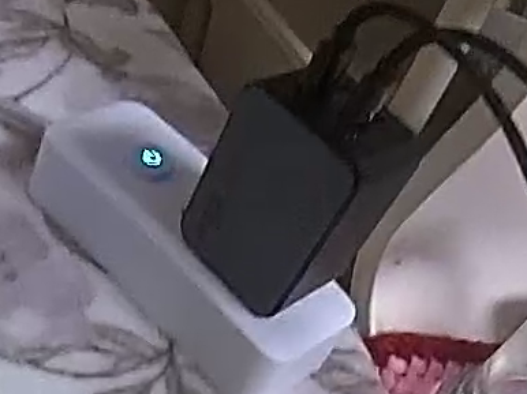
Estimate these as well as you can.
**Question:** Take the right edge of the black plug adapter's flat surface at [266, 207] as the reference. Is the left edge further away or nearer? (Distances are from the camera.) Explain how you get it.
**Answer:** Normal (right, down, forward): x=-0.59, y=0.32, z=-0.74
Result: further away

